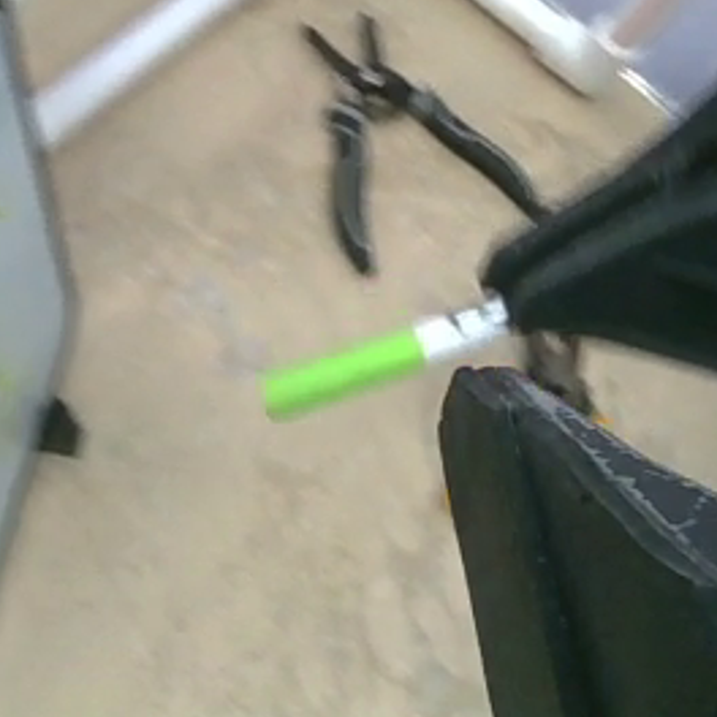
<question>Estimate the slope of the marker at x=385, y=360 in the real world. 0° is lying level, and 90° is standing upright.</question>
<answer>21°</answer>
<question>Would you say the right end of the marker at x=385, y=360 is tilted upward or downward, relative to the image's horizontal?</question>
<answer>up</answer>
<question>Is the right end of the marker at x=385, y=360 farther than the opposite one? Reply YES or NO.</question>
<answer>YES</answer>
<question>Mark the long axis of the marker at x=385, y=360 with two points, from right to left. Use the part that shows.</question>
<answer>x=508, y=318 and x=263, y=400</answer>
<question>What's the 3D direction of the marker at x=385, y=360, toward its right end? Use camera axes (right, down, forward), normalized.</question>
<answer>(0.94, -0.31, 0.16)</answer>
